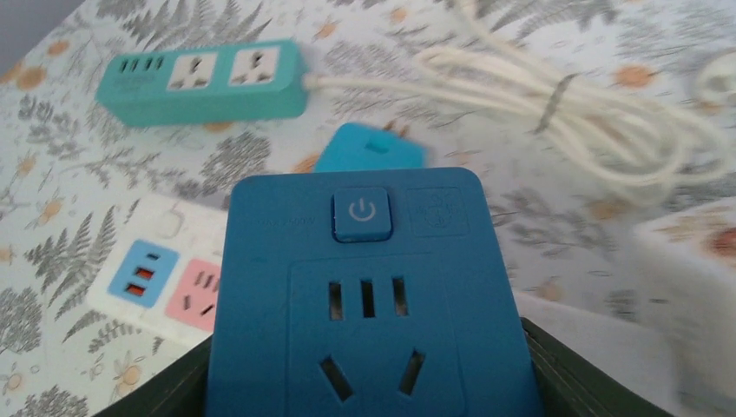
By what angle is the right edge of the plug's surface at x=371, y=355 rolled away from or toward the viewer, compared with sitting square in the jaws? 5 degrees away
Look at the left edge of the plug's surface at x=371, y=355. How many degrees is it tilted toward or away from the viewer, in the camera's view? 3 degrees toward
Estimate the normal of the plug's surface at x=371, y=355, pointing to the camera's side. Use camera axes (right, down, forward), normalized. [0.05, -0.45, -0.89]
